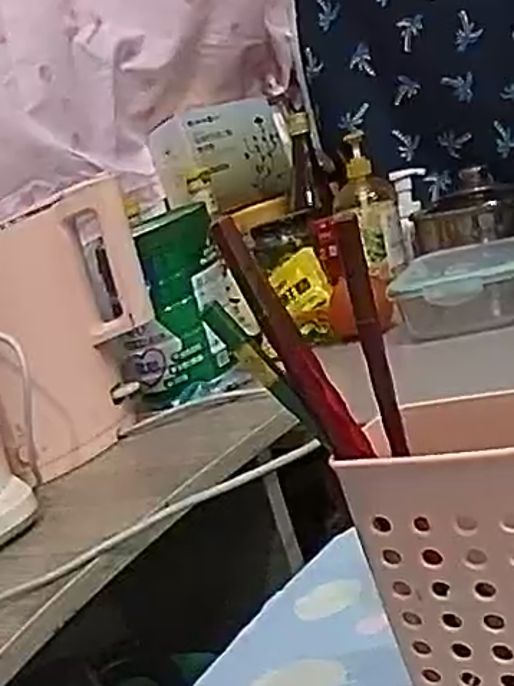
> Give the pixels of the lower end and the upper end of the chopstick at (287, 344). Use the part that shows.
(361, 467) and (218, 220)
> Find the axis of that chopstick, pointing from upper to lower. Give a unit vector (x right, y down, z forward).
[0.53, 0.83, 0.14]
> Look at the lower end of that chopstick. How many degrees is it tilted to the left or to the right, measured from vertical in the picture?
to the right by 30 degrees
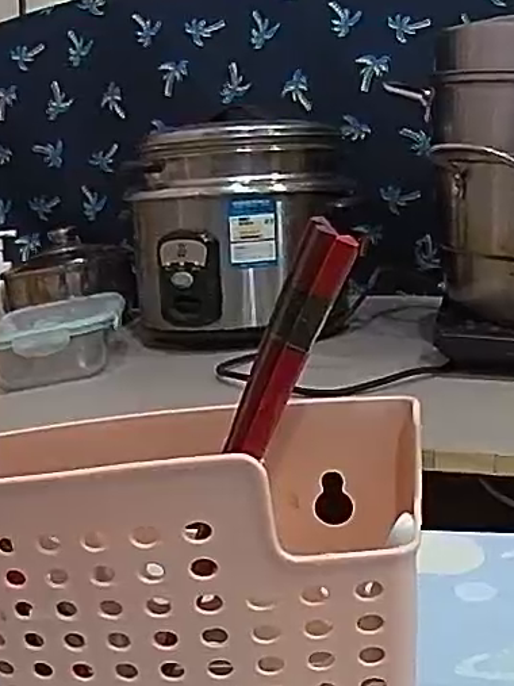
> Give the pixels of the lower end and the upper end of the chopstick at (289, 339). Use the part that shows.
(242, 457) and (339, 224)
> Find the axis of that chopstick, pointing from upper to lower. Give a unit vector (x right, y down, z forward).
[-0.33, 0.89, 0.31]
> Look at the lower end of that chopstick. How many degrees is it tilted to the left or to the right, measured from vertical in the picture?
to the left by 23 degrees
